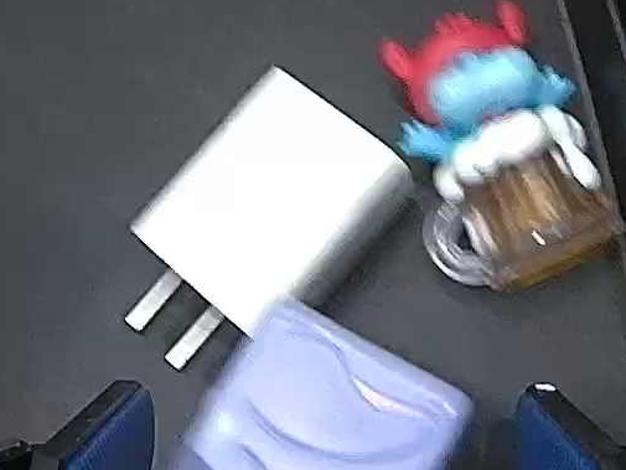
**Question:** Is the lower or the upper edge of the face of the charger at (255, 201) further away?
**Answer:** Upper.

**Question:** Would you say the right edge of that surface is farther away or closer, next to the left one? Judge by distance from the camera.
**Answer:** Closer.

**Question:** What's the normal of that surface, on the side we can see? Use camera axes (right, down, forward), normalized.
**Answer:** x=-0.21, y=-0.30, z=-0.93

